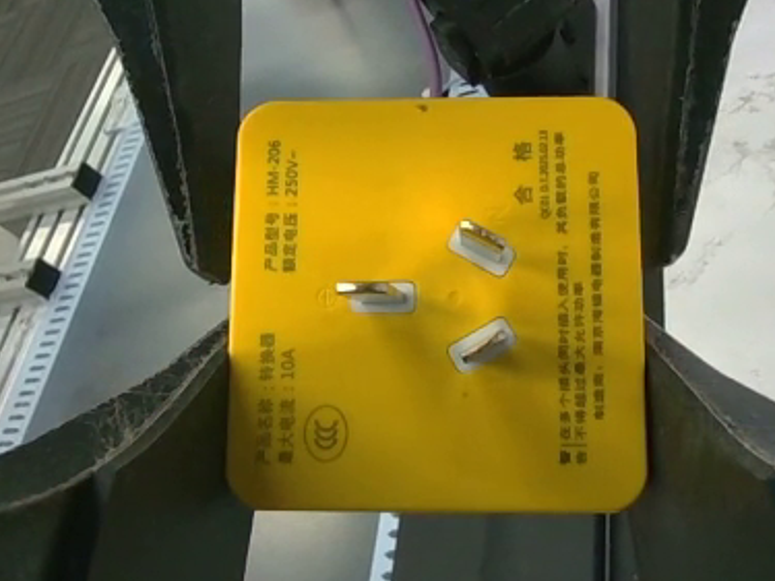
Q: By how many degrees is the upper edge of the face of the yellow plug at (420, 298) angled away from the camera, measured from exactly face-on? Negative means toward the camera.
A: 4
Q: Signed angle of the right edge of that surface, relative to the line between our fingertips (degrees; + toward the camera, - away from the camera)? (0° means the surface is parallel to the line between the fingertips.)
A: 2
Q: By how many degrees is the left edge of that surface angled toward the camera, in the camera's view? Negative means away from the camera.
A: -5
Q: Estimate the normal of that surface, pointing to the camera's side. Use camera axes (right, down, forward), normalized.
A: (-0.12, -0.08, -0.99)
